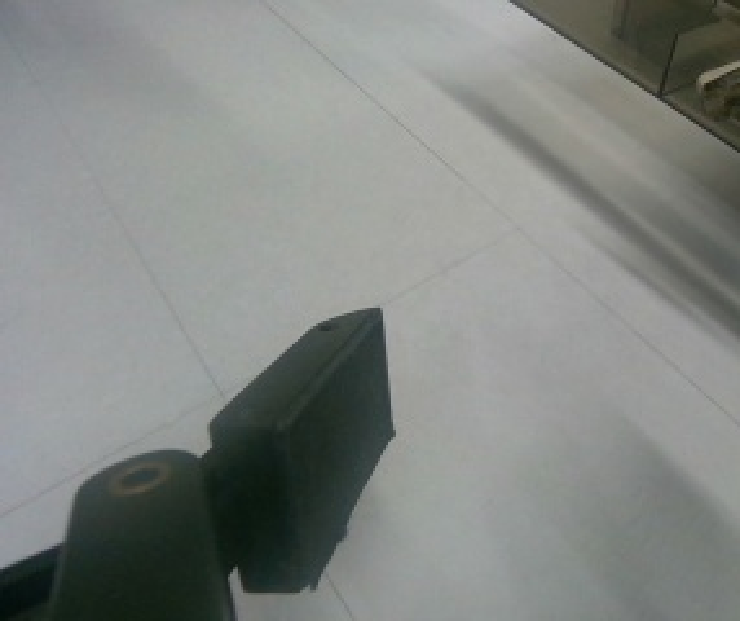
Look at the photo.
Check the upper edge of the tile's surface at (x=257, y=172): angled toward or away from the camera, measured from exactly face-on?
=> away
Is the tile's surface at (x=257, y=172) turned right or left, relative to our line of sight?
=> left
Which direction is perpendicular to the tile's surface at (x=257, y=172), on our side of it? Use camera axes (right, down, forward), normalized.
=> (-0.17, -0.59, -0.79)
